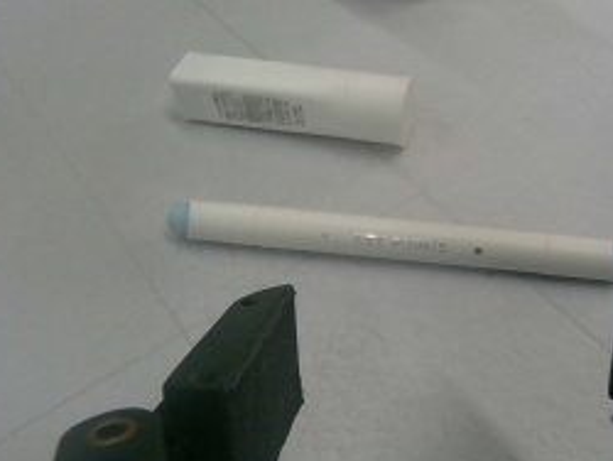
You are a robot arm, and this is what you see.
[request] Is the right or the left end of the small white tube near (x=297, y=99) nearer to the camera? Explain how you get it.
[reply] Ends: right (x=412, y=113); left (x=170, y=85)
Axis, left to right (right, down, forward): [0.94, 0.13, -0.31]
Result: the right end
